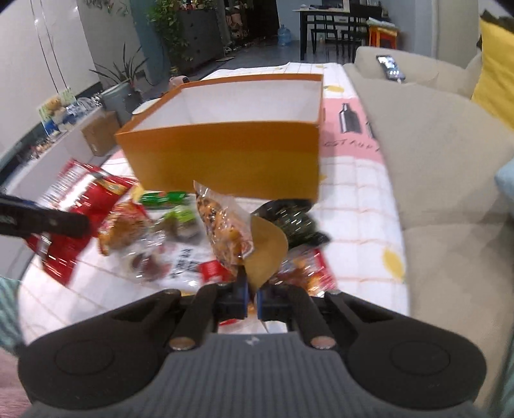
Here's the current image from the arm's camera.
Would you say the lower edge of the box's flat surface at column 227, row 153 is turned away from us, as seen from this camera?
Yes.
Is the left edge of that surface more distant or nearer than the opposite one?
More distant.
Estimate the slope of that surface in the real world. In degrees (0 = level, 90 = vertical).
90°.
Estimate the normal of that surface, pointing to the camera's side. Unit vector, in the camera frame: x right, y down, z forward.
(-0.26, 0.71, -0.66)
